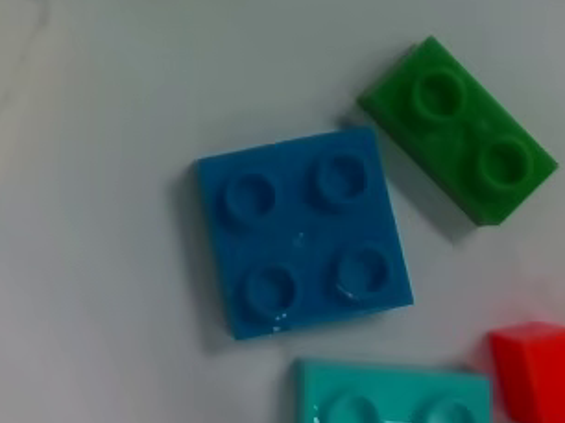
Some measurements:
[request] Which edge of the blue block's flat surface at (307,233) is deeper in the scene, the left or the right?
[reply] the right edge
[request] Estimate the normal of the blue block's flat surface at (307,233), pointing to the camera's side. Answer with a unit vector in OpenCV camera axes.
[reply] (0.15, -0.01, -0.99)
